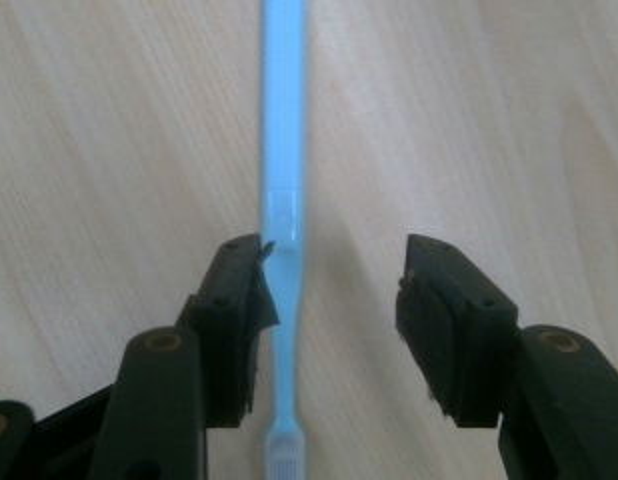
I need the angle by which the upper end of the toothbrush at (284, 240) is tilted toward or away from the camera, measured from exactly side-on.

toward the camera by 8°

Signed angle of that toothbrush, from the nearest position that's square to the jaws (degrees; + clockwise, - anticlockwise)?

-1

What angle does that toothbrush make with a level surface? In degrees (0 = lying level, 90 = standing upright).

1°

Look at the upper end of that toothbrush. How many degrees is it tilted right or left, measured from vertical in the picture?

0°

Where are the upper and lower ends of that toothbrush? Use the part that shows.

(283, 0) and (285, 479)

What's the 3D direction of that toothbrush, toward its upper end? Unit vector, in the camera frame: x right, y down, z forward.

(0.00, -0.99, -0.10)

